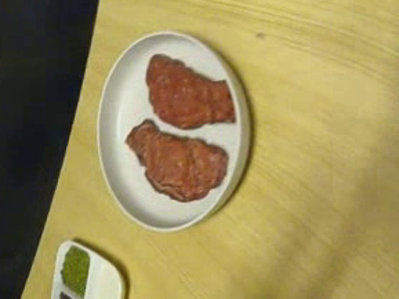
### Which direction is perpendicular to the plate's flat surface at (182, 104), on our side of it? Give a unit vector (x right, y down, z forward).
[-0.68, -0.03, -0.73]

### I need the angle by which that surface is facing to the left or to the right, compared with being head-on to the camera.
Left by 46 degrees.

